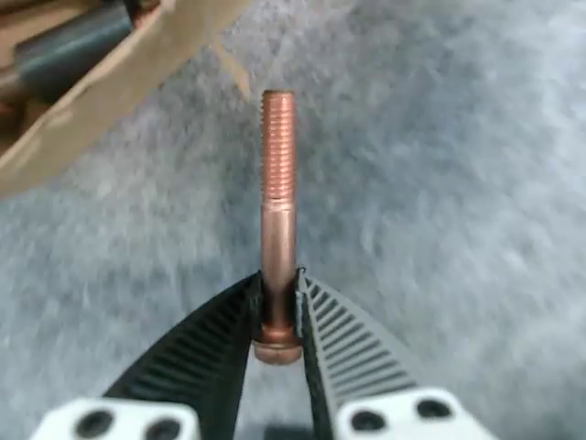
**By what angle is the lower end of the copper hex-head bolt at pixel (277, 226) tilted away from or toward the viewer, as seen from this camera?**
6 degrees away from the viewer.

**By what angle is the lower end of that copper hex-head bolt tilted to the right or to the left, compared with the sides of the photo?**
0 degrees.

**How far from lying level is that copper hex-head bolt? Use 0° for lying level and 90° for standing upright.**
12 degrees.

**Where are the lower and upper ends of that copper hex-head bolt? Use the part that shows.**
(277, 364) and (277, 91)

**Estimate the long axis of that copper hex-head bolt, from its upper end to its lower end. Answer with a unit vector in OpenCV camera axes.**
[0.00, 1.00, 0.07]

